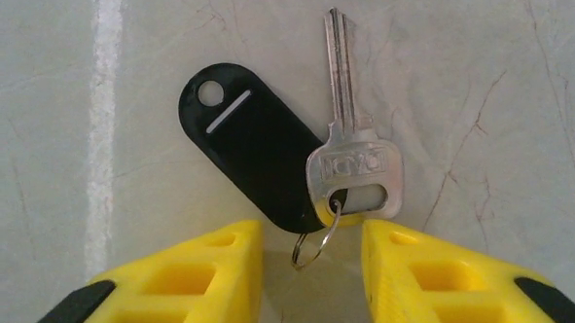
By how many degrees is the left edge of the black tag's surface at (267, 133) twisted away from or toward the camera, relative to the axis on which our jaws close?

toward by 4 deg

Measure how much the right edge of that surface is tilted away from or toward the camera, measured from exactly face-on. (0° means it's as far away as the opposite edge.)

toward by 3 deg

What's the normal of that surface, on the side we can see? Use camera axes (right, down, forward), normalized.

x=0.01, y=0.12, z=-0.99

